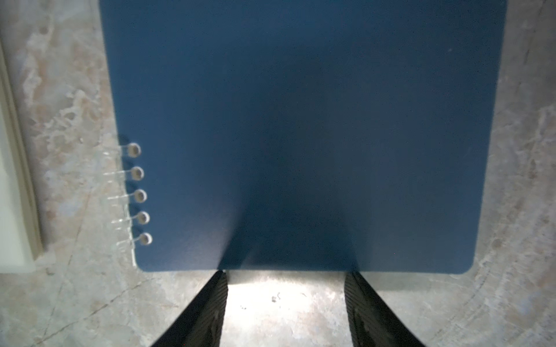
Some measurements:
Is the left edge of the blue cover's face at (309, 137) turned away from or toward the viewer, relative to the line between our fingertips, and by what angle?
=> Away by 2°
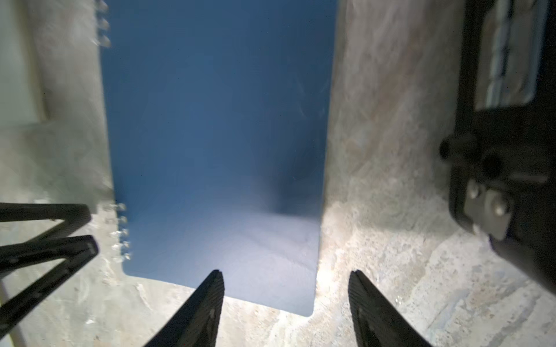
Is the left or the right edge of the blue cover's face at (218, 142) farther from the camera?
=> Left
